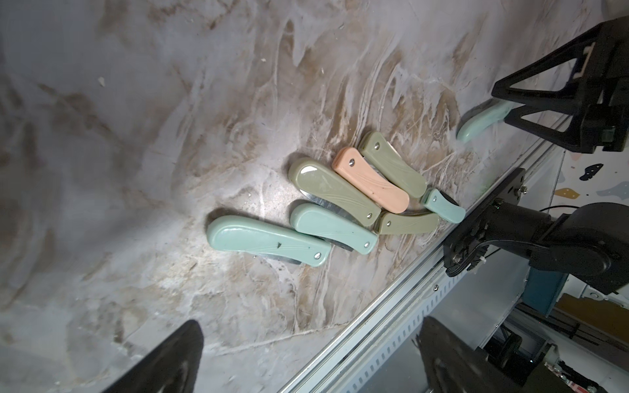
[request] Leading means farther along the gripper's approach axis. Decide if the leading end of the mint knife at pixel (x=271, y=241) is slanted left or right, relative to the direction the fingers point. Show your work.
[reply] Ends: right (x=330, y=254); left (x=207, y=226)
Axis, left to right (right, down, forward): x=0.74, y=0.30, z=0.60
Fingers: x=-0.02, y=-0.42, z=0.91
Result: Right.
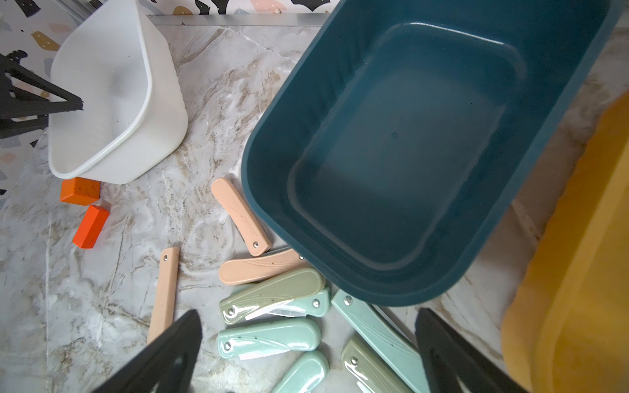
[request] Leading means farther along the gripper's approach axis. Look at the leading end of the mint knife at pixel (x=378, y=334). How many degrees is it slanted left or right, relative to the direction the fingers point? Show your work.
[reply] Ends: upper (x=337, y=291); lower (x=431, y=388)
Axis, lower to upper (right, down, forward): x=-0.72, y=-0.57, z=0.38
Fingers: x=-0.01, y=-0.45, z=0.89
Result: Left by 50 degrees.
